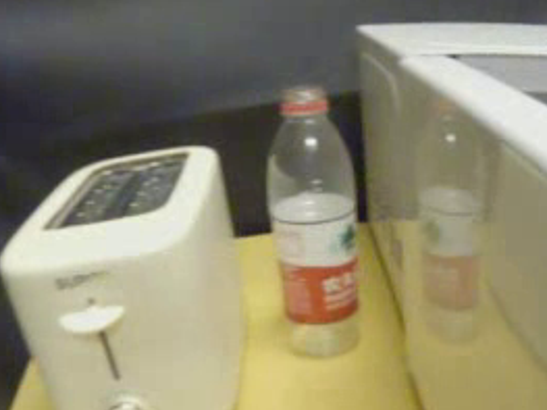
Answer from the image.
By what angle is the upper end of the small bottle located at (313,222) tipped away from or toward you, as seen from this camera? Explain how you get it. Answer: Ends: upper (305,87); lower (323,357)
Axis, lower to upper (right, down, forward): [-0.08, -0.99, -0.14]
Result: toward me by 11°
